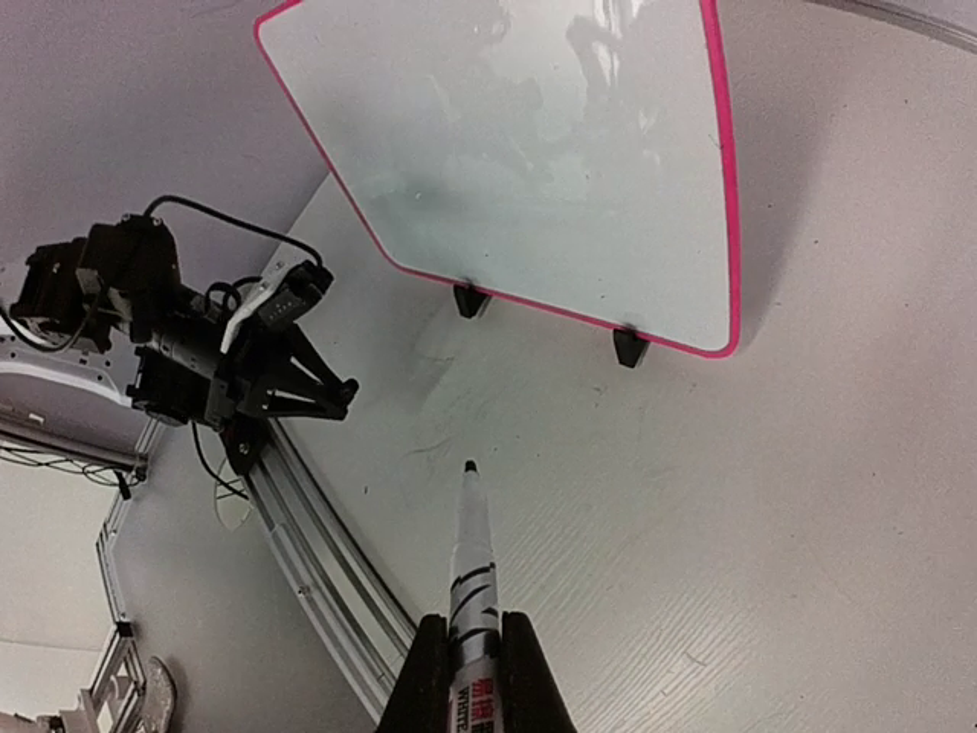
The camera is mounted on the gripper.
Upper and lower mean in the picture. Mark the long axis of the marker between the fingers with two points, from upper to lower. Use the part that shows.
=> [474, 460] and [474, 732]
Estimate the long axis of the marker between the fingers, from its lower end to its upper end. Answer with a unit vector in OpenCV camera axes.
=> x=-0.03, y=-0.37, z=0.93
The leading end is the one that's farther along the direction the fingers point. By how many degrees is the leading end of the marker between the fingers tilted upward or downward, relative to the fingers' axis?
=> 4° downward.
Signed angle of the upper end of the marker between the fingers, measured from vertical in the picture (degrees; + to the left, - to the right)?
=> 0
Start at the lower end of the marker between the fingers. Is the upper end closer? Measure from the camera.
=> No.
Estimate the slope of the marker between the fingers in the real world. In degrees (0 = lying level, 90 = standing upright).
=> 38°.
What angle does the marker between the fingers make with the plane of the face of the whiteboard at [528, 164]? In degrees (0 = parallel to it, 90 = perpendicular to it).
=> 36°.
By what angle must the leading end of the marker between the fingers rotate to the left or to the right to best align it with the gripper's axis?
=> 0°.
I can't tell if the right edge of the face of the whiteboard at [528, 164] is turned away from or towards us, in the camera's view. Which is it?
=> Towards us.
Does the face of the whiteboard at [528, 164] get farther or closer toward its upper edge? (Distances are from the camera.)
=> Closer.
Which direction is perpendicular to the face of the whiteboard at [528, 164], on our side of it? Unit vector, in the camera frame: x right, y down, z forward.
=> x=-0.58, y=0.73, z=-0.36
